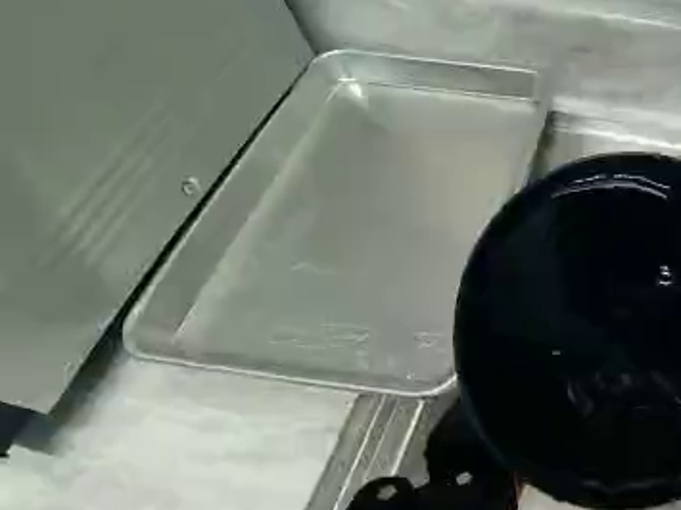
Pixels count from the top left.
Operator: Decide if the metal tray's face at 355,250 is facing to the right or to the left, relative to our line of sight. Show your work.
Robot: Normal (right, down, forward): x=-0.41, y=-0.54, z=-0.73
Result: Left
